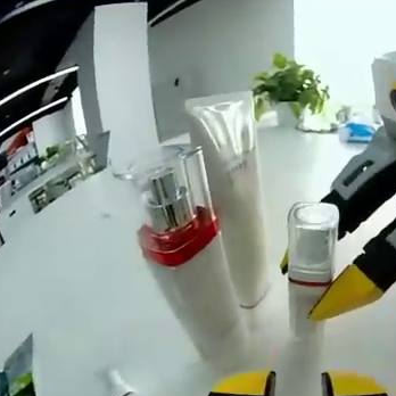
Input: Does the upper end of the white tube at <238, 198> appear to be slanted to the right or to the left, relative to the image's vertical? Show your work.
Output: Ends: upper <224, 92>; lower <257, 306>
Result: left
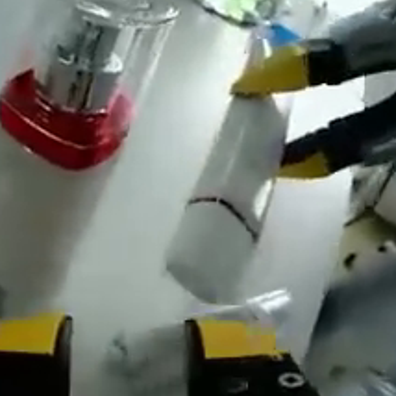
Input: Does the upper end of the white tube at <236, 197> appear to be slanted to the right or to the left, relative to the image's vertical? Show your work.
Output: Ends: upper <259, 90>; lower <206, 302>
Result: right
